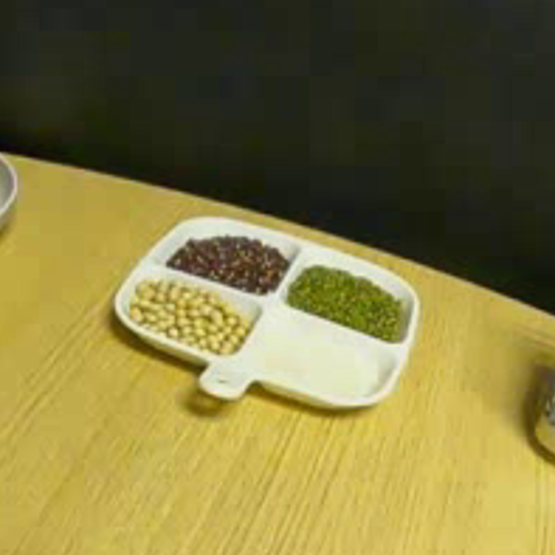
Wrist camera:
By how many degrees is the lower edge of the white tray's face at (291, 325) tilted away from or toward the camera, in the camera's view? Toward by 53 deg.
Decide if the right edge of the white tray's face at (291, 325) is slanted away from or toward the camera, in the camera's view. Away.
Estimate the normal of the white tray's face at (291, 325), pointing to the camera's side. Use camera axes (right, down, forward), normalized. (0.20, -0.81, -0.55)
